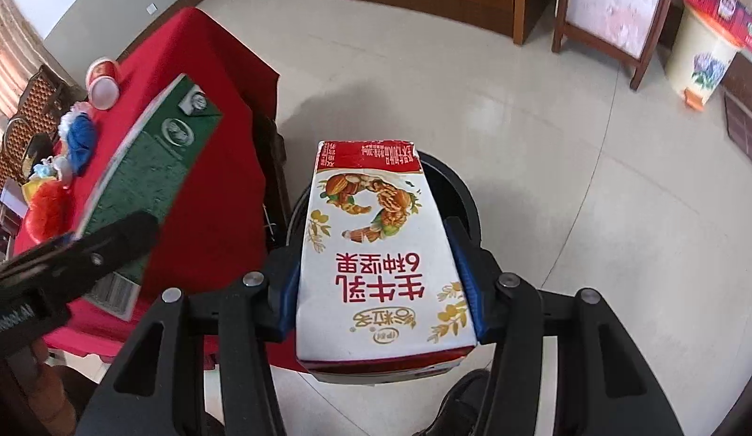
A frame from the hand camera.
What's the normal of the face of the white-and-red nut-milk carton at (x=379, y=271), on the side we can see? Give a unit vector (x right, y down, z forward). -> x=0.01, y=-0.66, z=-0.75
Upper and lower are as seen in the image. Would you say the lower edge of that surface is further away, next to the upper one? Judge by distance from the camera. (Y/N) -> N
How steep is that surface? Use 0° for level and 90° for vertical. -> 26°
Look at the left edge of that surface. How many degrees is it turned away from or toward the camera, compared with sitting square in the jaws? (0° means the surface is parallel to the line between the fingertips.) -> Toward by 1°
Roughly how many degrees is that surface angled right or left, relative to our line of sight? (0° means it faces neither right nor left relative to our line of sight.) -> Right by 1°
